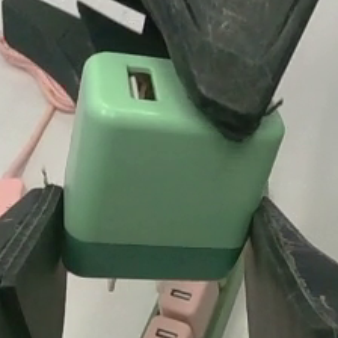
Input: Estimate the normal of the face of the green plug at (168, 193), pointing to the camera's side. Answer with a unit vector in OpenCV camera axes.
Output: x=0.08, y=0.59, z=-0.80
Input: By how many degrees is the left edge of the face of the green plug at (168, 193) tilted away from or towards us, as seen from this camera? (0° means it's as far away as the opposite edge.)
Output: 6° towards.
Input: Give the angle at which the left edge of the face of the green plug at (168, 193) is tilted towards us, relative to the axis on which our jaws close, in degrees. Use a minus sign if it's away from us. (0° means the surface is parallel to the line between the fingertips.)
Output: 7
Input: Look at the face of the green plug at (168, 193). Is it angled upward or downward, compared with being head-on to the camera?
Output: Down.
